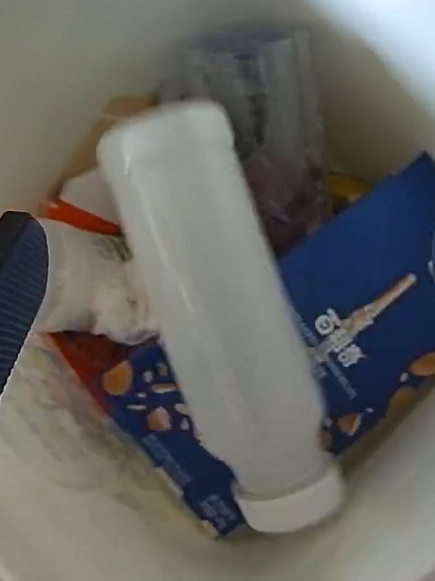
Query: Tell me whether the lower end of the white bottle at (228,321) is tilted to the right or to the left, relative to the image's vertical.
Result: Right.
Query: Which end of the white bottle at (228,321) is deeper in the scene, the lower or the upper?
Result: Lower.
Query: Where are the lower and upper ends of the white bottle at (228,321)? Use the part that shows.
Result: (311,526) and (152,109)
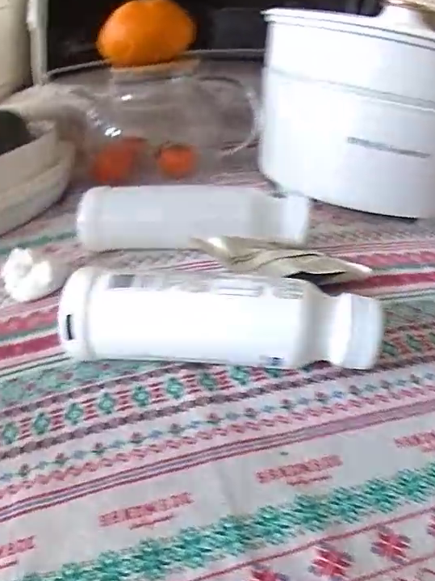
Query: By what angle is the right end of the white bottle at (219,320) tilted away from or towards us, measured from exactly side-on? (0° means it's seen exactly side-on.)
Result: Towards by 4 degrees.
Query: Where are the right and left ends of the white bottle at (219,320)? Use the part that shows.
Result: (381,340) and (58,313)
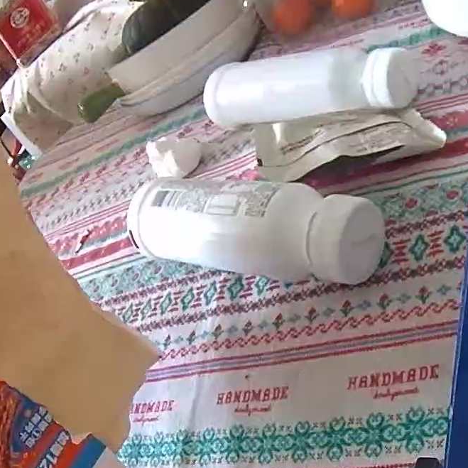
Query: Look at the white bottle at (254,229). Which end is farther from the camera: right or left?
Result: Left.
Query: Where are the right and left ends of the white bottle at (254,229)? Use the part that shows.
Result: (383,247) and (127,214)
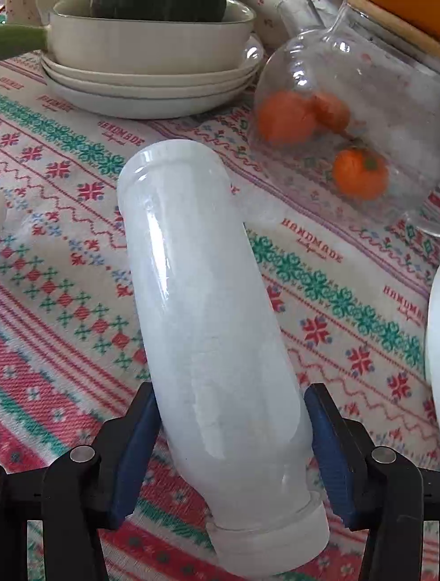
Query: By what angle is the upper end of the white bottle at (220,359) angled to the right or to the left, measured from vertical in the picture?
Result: Left by 17 degrees.
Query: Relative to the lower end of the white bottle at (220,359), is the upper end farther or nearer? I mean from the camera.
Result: Farther.
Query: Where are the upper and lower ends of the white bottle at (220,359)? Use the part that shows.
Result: (158,143) and (290,569)
